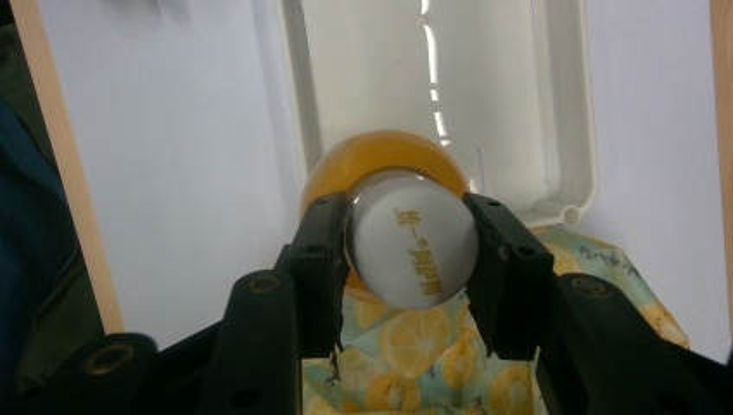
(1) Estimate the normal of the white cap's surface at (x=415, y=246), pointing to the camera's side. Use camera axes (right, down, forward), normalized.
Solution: [0.06, 0.07, -1.00]
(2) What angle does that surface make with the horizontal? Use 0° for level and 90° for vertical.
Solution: 5 deg
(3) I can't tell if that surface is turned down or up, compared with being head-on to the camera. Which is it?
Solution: down
